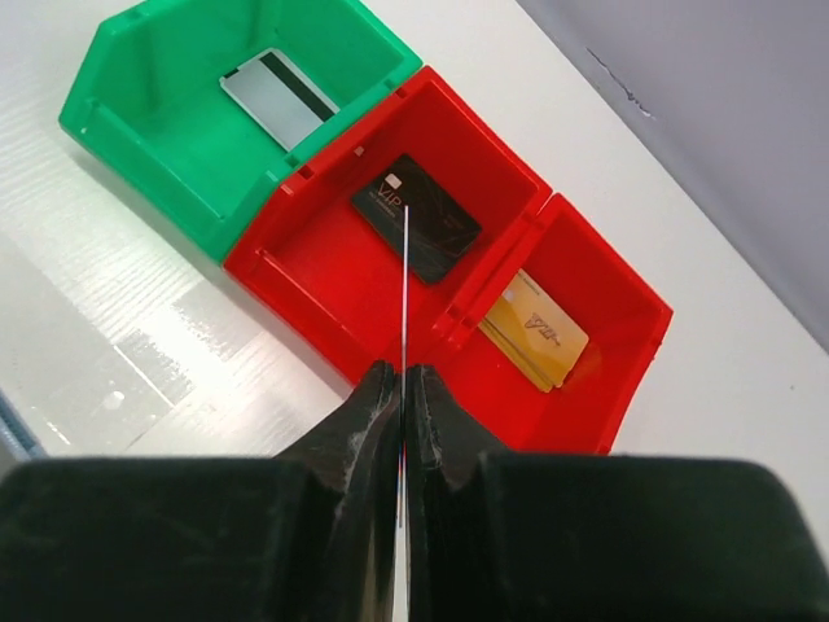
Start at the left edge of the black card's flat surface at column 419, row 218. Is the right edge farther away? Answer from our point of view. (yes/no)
yes

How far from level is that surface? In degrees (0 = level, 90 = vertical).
3 deg

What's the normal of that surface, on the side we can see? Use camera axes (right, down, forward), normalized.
x=0.37, y=-0.22, z=-0.90

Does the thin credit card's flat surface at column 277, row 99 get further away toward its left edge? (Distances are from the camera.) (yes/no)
no

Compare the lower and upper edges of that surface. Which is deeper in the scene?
the upper edge

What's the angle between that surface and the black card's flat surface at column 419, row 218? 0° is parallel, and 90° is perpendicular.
3 deg

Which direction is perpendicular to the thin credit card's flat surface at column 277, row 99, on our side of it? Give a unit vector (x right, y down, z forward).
x=0.34, y=-0.26, z=-0.90

